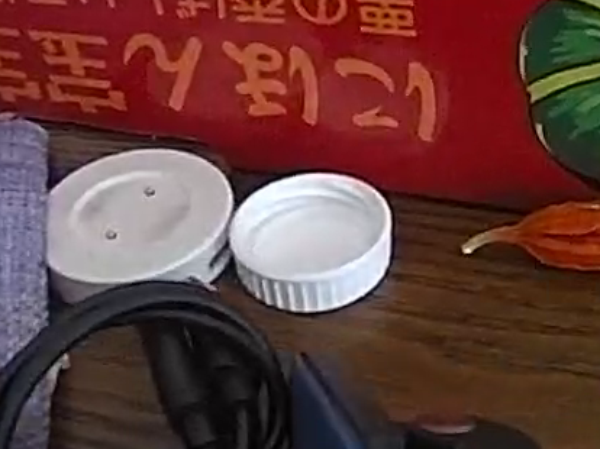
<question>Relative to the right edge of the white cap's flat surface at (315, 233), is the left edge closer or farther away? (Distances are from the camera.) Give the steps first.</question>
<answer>Normal (right, down, forward): [-0.15, -0.71, -0.69]
Result: Farther away</answer>
